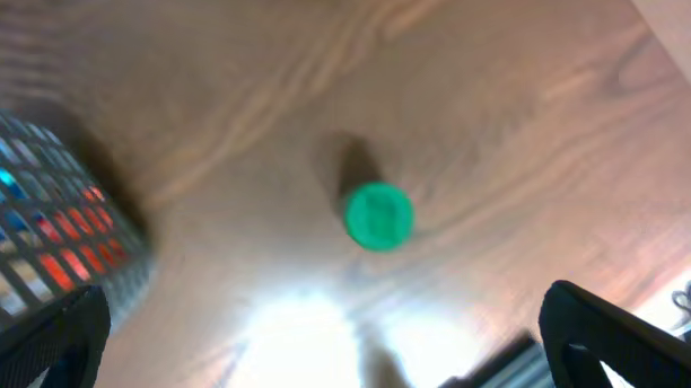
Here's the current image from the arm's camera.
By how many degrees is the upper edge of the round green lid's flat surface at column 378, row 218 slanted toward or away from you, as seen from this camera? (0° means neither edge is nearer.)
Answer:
Toward by 4 degrees
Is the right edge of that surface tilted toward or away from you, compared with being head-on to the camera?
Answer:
Away
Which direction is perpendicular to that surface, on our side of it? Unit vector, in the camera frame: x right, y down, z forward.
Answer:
(0.09, 0.01, -1.00)
